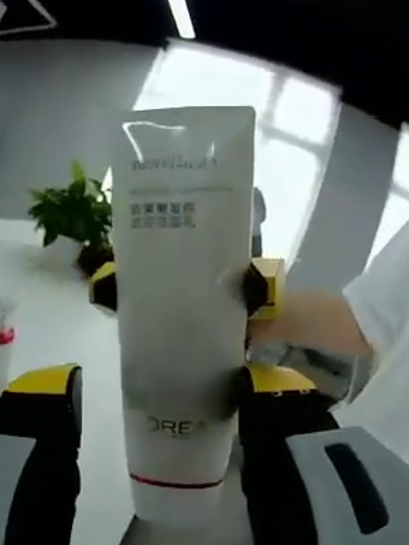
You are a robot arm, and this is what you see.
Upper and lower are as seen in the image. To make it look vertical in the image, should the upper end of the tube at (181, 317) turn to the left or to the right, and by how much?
0 degrees
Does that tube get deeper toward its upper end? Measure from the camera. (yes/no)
no
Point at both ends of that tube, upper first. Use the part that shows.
(177, 106) and (174, 524)
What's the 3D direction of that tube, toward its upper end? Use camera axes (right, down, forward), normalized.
(0.00, -0.99, -0.12)
